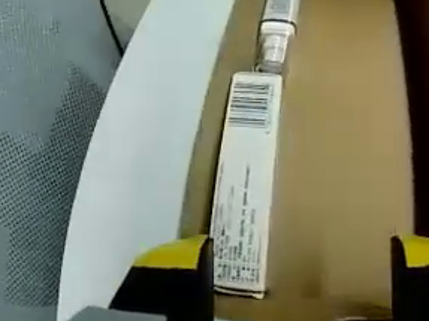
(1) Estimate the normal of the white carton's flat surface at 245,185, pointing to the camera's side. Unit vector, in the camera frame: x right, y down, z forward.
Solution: (-0.20, -0.32, -0.93)
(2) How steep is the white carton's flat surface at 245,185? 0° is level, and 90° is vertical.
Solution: 2°.
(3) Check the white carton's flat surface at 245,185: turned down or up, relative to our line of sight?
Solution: Up.
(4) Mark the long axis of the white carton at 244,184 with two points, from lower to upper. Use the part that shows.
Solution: 234,296 and 258,72
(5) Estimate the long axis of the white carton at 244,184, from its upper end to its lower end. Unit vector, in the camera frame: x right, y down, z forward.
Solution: (-0.15, 0.94, -0.30)
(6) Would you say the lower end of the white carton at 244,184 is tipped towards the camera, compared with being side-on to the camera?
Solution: Yes.
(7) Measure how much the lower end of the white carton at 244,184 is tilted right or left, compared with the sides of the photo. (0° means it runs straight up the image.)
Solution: Left by 6°.
